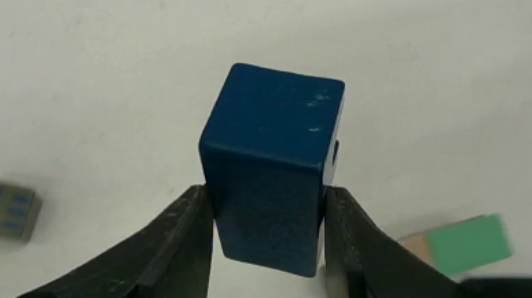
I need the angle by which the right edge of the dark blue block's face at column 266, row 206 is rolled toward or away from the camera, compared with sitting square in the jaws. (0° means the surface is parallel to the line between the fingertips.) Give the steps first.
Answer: Normal (right, down, forward): x=-0.28, y=0.80, z=-0.53
Line between the fingertips: x=1.00, y=0.01, z=-0.03
Result: Toward by 15 degrees.
